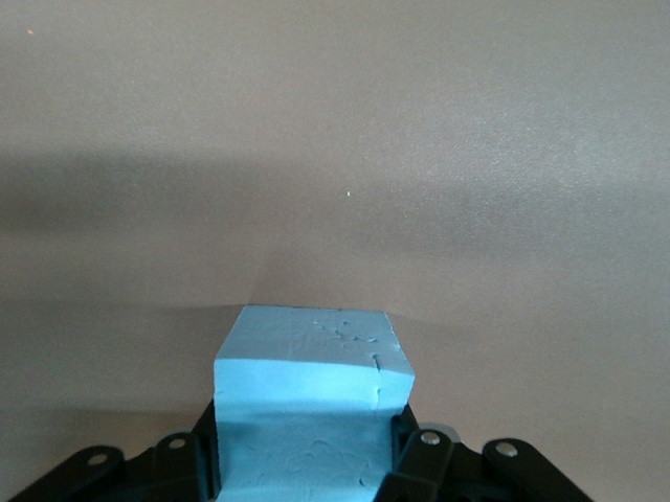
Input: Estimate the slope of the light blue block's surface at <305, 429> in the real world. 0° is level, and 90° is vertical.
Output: 7 degrees
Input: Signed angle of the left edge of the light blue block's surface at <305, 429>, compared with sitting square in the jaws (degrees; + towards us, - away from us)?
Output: 4
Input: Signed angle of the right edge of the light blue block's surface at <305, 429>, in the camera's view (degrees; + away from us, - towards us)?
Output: 0
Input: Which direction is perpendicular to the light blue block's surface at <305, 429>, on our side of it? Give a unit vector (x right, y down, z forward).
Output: x=0.07, y=0.07, z=-1.00
